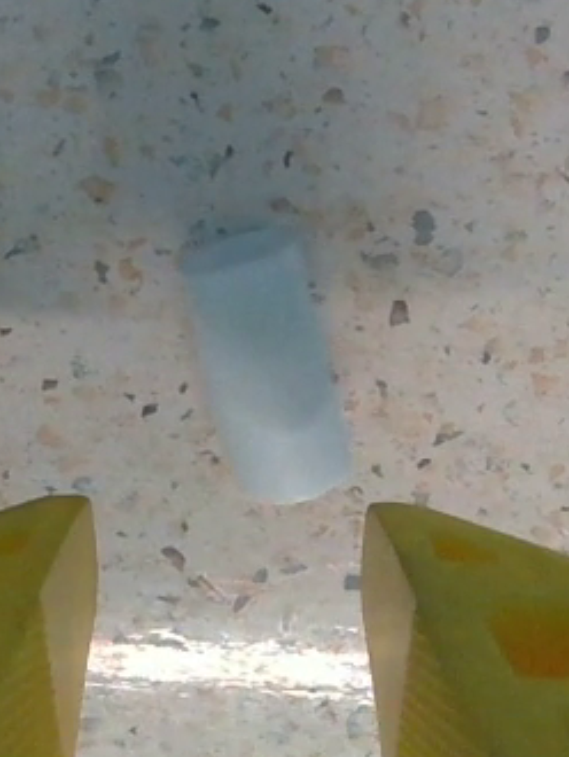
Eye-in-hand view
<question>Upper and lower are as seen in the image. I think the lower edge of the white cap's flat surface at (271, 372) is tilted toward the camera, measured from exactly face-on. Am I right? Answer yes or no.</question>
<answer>No</answer>
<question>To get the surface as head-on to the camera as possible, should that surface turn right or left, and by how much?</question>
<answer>Turn it left by 4 degrees</answer>
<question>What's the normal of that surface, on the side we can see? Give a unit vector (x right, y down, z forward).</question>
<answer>(0.08, 0.36, -0.93)</answer>
